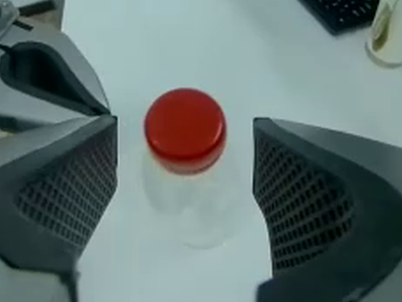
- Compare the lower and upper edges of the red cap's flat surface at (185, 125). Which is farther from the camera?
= upper
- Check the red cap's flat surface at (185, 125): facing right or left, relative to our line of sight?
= left
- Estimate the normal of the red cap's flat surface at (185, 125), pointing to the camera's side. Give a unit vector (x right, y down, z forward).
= x=-0.14, y=-0.14, z=-0.98
